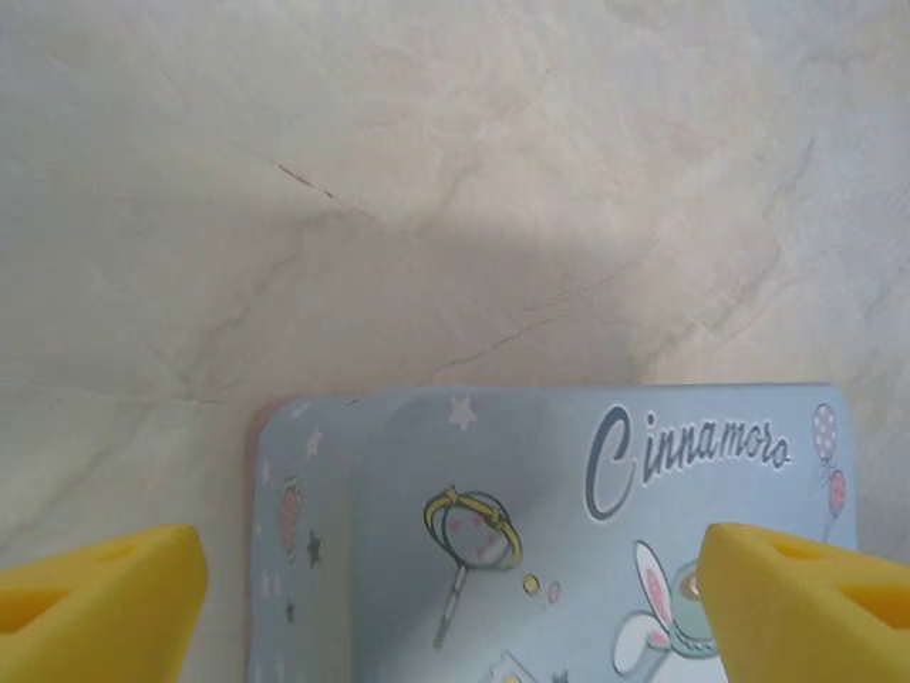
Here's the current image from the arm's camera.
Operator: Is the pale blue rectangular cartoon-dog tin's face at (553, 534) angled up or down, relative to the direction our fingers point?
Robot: Up.
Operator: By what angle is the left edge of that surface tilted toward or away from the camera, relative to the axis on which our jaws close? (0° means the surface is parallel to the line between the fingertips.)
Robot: Toward by 33 deg.
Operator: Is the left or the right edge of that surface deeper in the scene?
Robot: Right.
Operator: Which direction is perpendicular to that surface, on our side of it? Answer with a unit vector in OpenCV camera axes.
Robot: [0.56, -0.07, -0.83]
